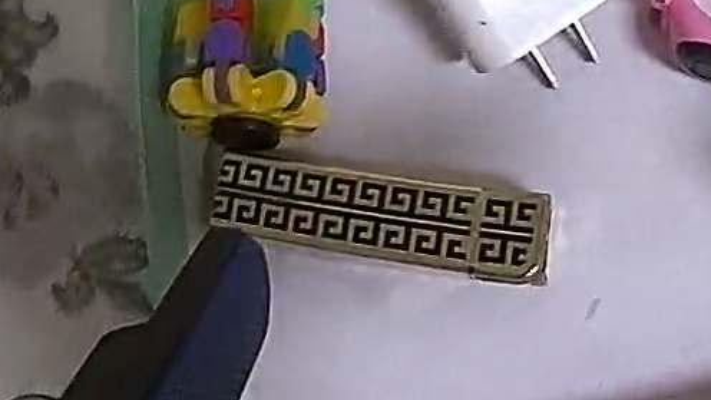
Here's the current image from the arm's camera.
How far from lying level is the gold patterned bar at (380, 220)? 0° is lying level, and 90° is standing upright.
1°
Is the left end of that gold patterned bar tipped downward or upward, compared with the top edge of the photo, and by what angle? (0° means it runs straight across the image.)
11° up
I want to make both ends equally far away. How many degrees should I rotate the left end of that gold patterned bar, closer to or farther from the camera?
Turn it 14° closer to the camera
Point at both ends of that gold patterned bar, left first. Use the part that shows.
(211, 184) and (551, 249)
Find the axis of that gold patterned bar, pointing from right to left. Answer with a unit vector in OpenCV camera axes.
x=-0.95, y=-0.18, z=0.26
